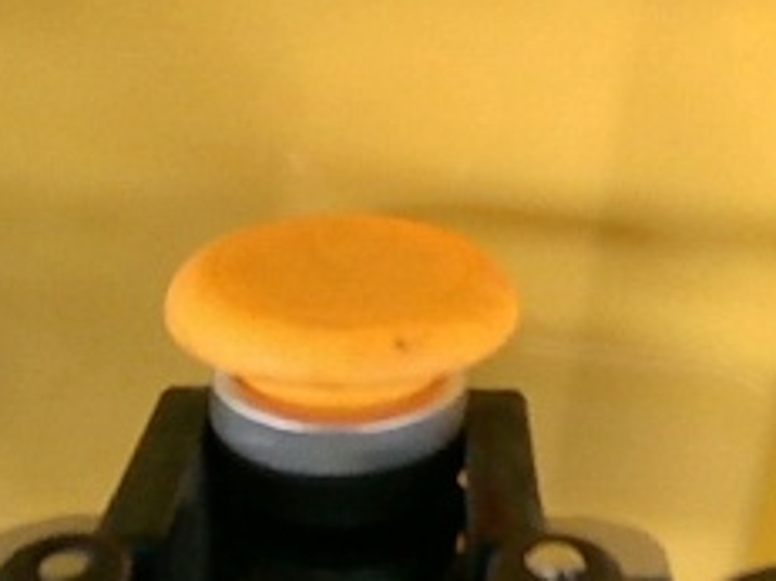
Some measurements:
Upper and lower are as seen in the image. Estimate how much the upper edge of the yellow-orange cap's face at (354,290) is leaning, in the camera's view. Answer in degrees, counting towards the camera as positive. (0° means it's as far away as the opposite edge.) -59
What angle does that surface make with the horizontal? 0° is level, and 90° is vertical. 88 degrees.
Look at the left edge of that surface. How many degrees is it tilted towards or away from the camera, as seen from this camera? Towards by 1 degree.
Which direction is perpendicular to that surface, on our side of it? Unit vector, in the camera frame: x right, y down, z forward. [0.02, -0.85, -0.52]
